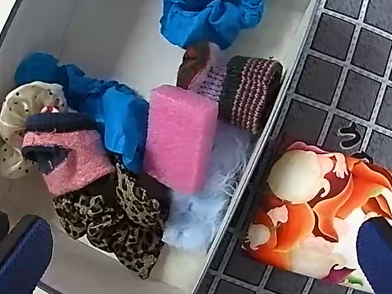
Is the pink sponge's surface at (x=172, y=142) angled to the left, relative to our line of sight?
Yes
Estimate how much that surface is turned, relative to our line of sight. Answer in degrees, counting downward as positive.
25
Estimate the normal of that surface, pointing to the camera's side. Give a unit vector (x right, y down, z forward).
[-0.44, 0.38, -0.81]
